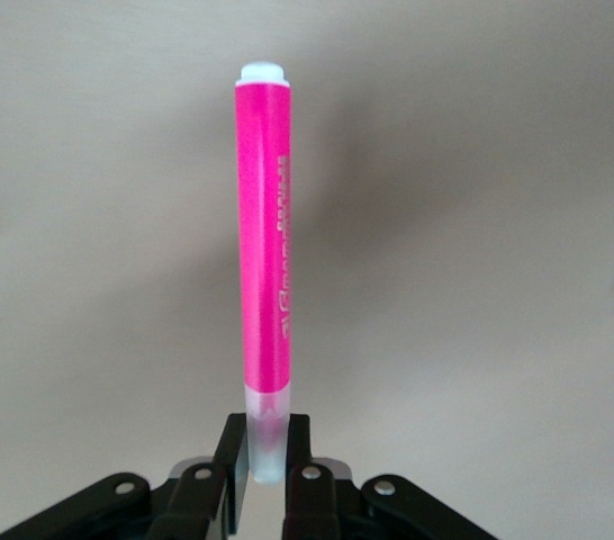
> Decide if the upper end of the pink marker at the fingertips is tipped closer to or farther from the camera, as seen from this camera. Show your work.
Ends: upper <258, 62>; lower <271, 483>
Axis, lower to upper (right, down, forward): (0.00, -0.97, -0.24)
Result: closer to the camera
